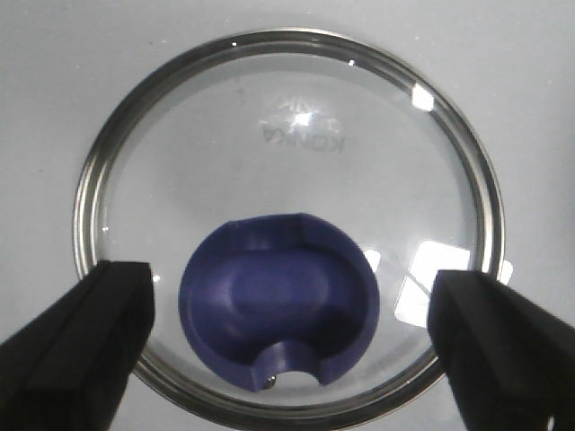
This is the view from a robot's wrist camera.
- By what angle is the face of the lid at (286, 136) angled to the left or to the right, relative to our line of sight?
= Left by 3°
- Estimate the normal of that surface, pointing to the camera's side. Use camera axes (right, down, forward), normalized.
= (-0.05, 0.25, -0.97)
